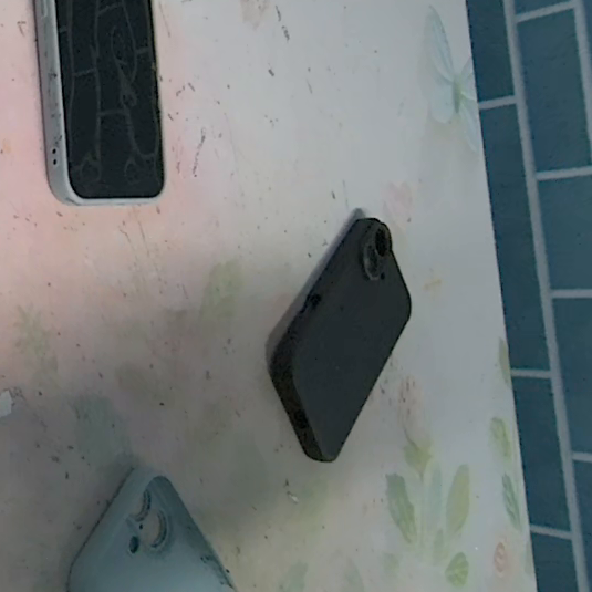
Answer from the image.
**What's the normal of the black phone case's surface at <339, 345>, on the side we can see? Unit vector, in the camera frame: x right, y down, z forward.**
[0.89, -0.04, -0.46]

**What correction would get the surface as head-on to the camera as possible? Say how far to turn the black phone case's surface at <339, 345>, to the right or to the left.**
turn it 65 deg to the left

